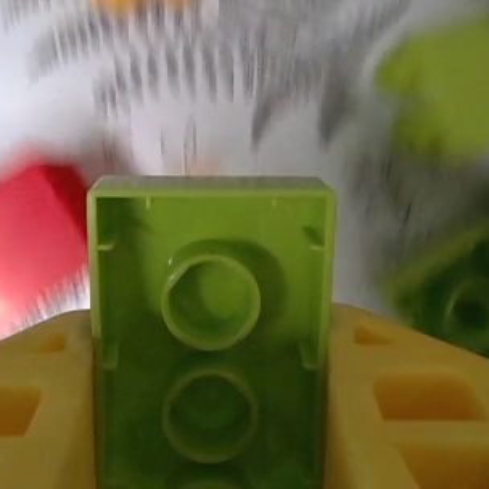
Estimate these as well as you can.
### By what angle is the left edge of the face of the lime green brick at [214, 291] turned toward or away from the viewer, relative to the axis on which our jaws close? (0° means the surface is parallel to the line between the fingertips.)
0 degrees

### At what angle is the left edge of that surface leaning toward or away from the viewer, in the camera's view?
1 degree toward

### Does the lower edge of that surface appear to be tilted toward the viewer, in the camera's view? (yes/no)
no

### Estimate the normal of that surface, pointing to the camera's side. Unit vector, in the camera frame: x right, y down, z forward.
[0.07, 0.25, -0.97]

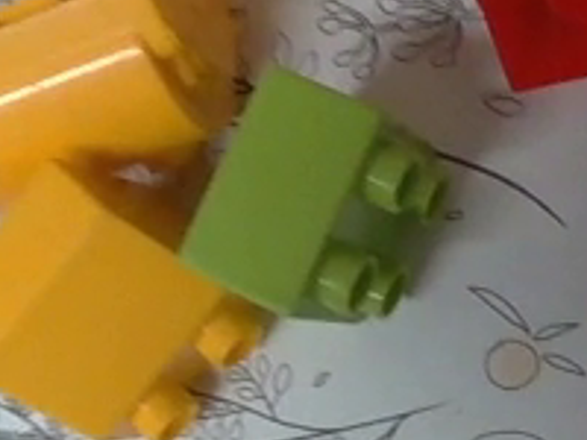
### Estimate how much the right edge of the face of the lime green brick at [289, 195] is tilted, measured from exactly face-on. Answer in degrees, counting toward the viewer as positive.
22

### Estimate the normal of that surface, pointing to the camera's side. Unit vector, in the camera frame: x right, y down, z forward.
[-0.36, -0.12, -0.93]

